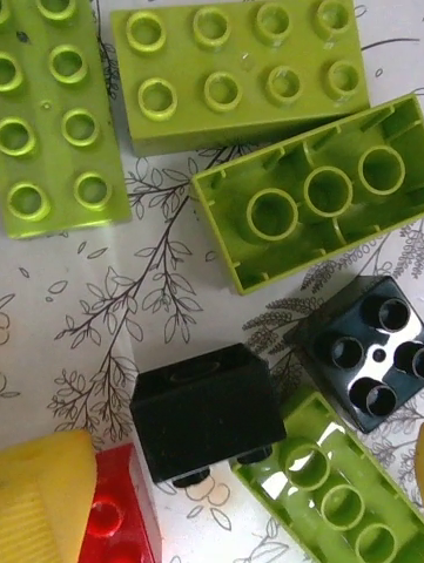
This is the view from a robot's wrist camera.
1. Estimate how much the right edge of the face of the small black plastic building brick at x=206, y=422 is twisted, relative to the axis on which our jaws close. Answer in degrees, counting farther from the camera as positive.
10
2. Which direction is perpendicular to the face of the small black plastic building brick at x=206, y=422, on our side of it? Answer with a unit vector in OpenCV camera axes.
[0.09, 0.02, -1.00]
